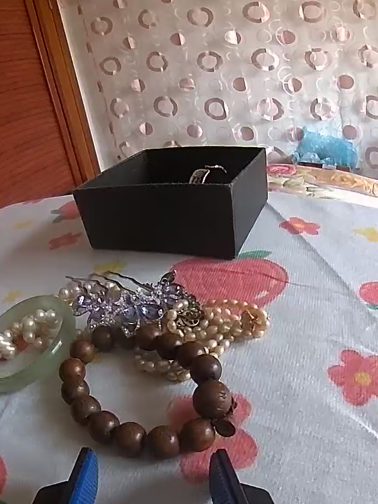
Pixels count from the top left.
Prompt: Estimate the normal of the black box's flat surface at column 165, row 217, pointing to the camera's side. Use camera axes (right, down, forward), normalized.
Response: (-0.37, 0.48, -0.79)

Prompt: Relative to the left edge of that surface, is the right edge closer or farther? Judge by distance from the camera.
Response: Closer.

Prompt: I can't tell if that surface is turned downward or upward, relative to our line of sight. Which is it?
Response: Down.

